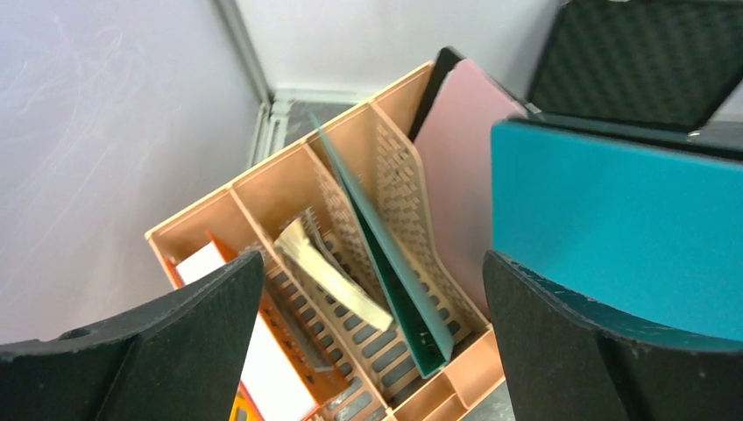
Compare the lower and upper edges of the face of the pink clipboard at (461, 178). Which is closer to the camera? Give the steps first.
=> Normal (right, down, forward): x=-0.66, y=0.54, z=-0.52
Result: upper
